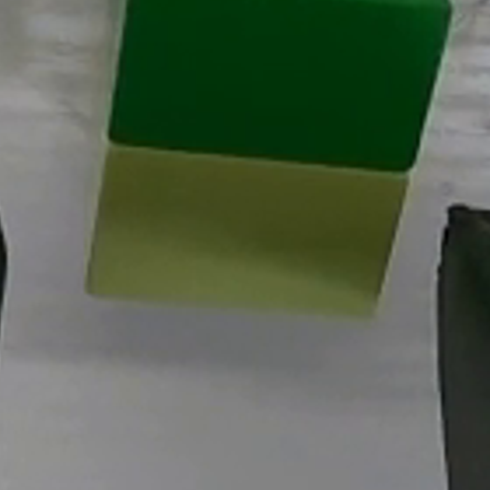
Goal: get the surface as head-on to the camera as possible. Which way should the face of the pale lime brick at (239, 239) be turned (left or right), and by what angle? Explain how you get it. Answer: Normal (right, down, forward): [0.06, 0.63, -0.78]
Result: turn it left by 4°
